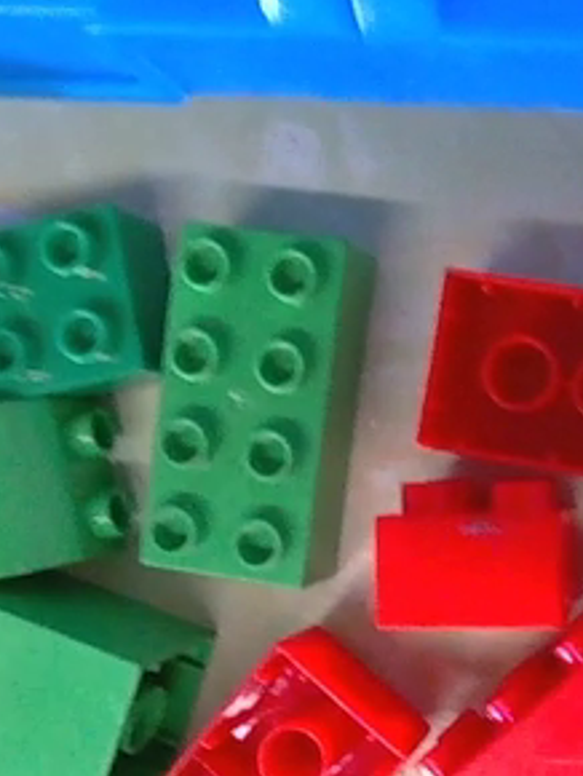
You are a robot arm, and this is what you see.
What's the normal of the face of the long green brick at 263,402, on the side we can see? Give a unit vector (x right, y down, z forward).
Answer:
(-0.33, -0.05, -0.94)
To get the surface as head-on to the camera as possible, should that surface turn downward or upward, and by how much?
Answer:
turn it down by 2°
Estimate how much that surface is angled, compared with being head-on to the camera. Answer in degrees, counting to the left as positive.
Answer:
21
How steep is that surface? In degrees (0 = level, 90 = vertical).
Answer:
1°
